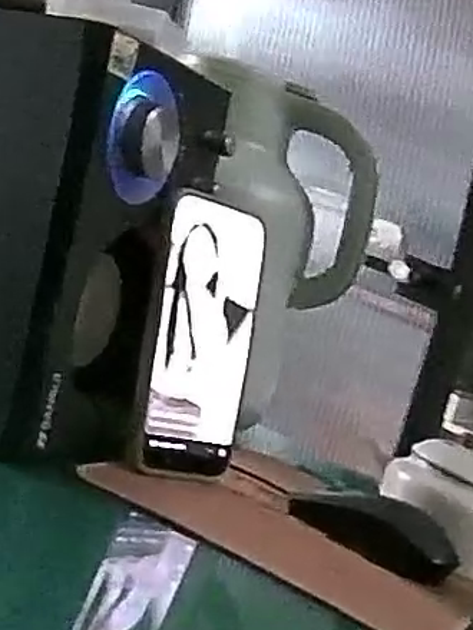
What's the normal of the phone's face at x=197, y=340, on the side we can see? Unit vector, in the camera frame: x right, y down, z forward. (0.76, 0.11, -0.64)
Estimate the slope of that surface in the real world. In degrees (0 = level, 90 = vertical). 81 deg
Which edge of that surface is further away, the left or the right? right
